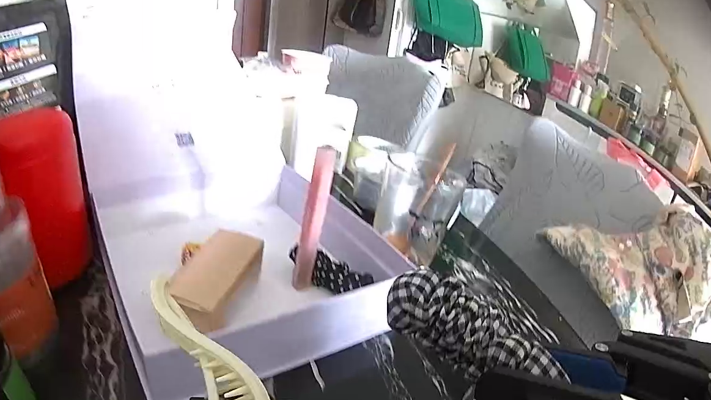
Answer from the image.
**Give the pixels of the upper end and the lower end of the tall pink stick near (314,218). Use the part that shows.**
(328,146) and (298,289)

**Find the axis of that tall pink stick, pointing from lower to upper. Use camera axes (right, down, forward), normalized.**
x=0.24, y=-0.88, z=-0.41

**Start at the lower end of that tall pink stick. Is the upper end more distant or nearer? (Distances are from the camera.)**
nearer

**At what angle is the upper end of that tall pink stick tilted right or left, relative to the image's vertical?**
right by 12°

